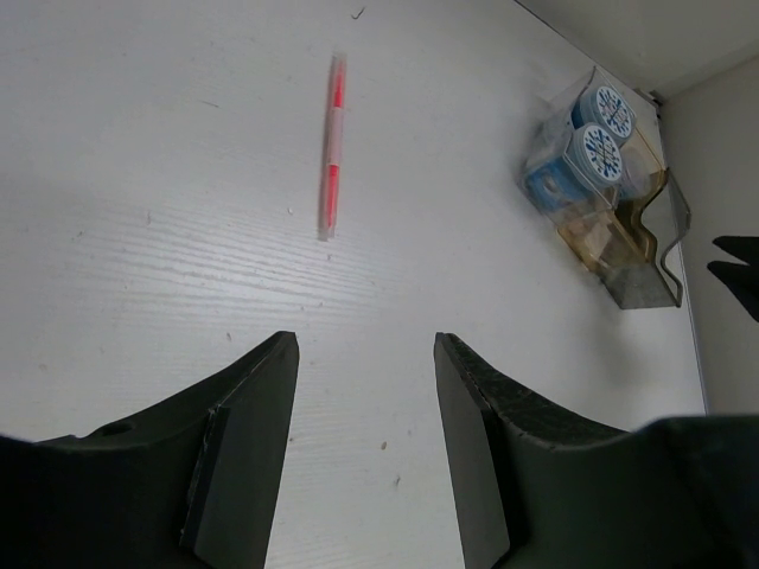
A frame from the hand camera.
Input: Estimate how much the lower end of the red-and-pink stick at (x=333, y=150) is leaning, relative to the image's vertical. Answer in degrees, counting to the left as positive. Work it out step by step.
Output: Ends: lower (x=328, y=237); upper (x=339, y=54)
Result: 3
